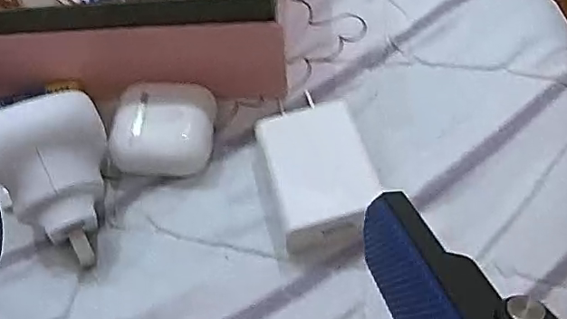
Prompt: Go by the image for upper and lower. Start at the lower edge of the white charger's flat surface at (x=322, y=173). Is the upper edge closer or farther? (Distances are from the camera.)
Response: farther

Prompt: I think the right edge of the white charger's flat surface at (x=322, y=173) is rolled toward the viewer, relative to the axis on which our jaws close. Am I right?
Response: yes

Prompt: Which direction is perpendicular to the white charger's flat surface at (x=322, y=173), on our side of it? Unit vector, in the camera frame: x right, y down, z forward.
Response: [-0.05, -0.51, -0.86]

